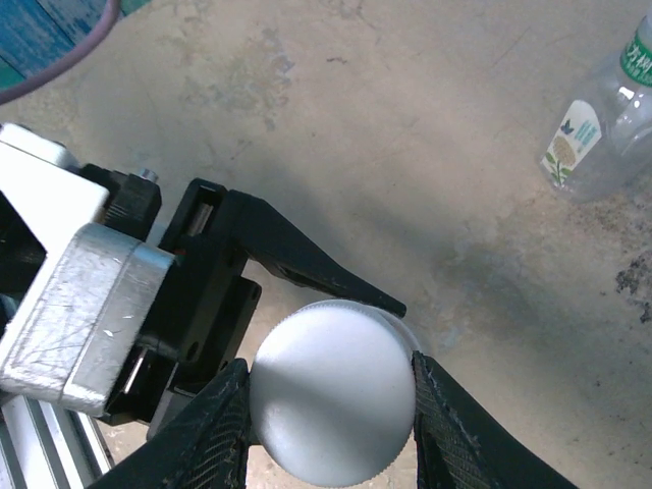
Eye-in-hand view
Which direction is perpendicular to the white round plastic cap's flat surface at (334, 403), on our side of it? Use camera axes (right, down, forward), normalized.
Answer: (-0.13, -0.17, -0.98)
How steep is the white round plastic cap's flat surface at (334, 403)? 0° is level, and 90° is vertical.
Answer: 12 degrees
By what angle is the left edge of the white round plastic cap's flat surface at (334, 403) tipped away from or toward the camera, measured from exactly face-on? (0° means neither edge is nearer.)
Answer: away from the camera by 7 degrees
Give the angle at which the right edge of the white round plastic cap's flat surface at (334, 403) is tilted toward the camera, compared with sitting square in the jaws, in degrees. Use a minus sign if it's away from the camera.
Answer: 6
